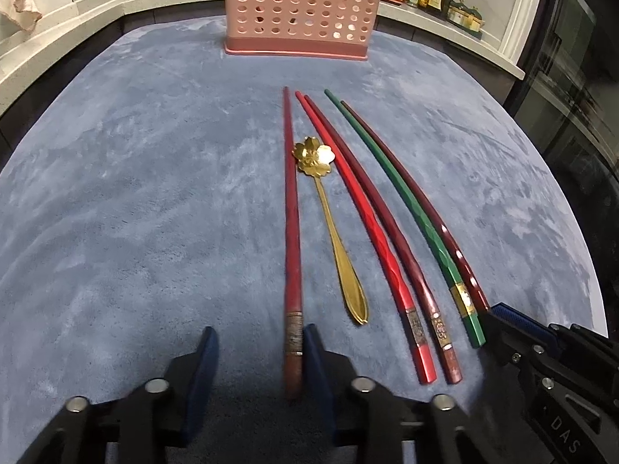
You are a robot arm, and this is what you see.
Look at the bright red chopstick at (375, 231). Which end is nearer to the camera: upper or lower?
the lower end
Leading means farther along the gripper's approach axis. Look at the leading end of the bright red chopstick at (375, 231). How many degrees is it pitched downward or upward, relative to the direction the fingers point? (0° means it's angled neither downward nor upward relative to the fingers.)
48 degrees upward
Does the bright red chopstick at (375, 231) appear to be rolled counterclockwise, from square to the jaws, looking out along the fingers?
yes
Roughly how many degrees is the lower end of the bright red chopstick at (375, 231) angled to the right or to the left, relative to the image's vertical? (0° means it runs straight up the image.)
24 degrees to the right
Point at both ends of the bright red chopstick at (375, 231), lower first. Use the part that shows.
(428, 383) and (296, 91)
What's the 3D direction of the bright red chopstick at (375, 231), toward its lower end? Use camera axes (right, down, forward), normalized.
[0.29, 0.83, -0.49]
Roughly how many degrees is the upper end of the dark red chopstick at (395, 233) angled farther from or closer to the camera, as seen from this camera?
29 degrees farther from the camera
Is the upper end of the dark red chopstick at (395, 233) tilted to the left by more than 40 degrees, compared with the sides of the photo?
no
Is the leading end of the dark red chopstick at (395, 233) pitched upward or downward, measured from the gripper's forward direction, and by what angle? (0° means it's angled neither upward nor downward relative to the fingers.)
47 degrees upward
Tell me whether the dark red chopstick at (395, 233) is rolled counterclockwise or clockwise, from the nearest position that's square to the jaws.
counterclockwise
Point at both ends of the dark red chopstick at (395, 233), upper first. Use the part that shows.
(305, 96) and (456, 383)
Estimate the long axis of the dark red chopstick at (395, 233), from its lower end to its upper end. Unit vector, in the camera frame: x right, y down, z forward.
[-0.34, -0.81, 0.47]
